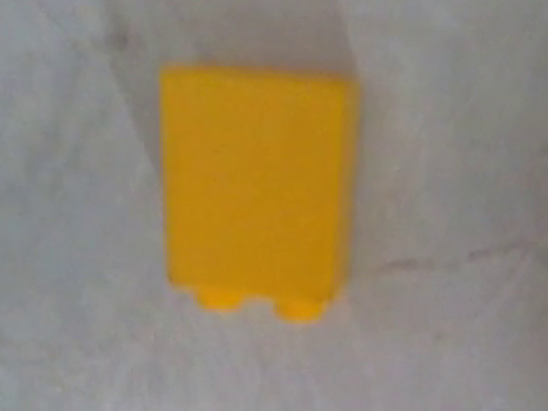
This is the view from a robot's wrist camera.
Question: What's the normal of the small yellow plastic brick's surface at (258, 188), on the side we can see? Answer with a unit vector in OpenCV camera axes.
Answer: [-0.30, 0.16, -0.94]

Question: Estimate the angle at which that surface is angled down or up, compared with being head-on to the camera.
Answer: Down by 9 degrees.

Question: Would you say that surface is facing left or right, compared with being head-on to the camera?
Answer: Left.

